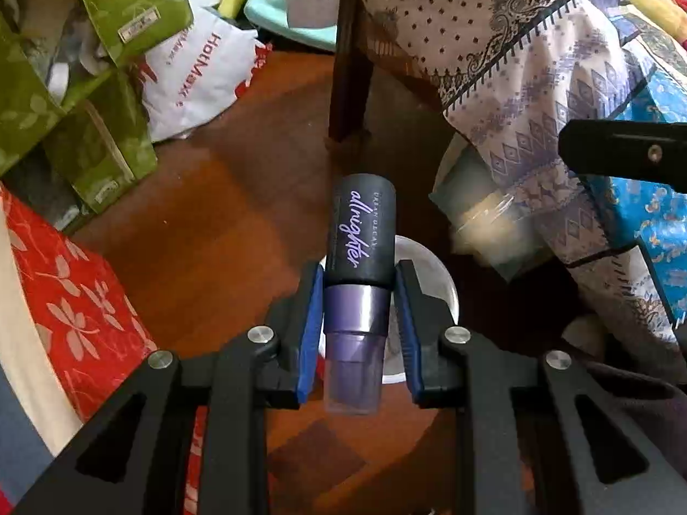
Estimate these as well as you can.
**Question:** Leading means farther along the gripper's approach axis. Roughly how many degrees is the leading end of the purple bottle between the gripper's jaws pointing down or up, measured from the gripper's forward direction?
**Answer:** up by 49°

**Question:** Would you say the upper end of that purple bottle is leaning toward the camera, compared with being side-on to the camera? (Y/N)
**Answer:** N

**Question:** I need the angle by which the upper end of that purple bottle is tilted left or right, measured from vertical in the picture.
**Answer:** right by 4°

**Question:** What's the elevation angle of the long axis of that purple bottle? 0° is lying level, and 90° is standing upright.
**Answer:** 3°

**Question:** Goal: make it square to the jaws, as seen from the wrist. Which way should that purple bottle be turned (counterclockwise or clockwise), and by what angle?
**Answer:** turn it counterclockwise by 5°

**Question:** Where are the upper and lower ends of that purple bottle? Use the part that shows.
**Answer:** x=366, y=174 and x=348, y=413

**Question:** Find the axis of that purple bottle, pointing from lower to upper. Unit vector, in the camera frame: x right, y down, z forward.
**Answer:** x=0.09, y=-0.97, z=0.23

